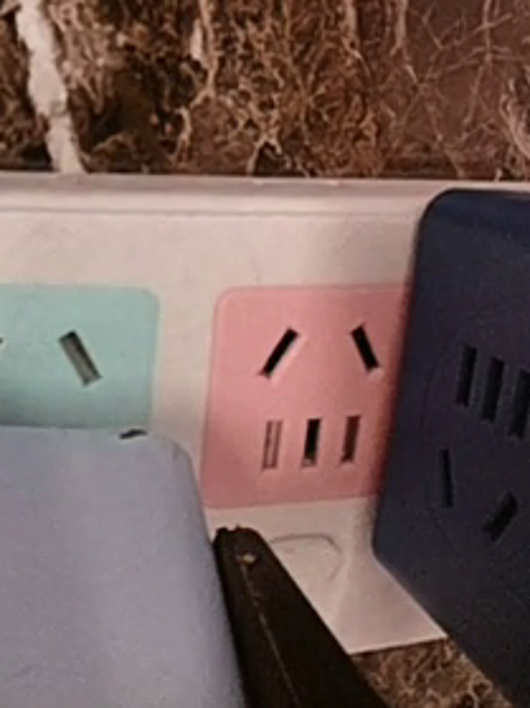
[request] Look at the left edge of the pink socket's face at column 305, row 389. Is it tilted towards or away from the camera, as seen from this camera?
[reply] towards
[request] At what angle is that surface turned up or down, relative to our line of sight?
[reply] 22° down
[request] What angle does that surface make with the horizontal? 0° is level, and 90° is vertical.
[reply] 1°
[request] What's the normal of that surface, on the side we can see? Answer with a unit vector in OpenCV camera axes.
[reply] [0.34, 0.31, -0.89]
